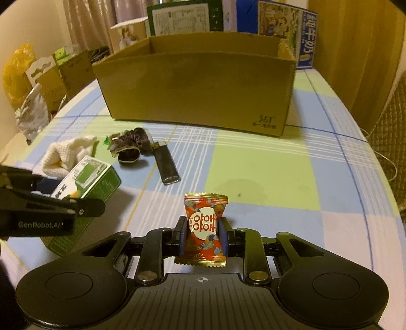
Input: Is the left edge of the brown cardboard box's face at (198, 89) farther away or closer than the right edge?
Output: Farther away
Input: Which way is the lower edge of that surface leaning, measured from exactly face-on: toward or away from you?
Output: Away from me
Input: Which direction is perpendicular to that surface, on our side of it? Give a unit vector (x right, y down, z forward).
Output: (-0.27, 0.73, -0.62)
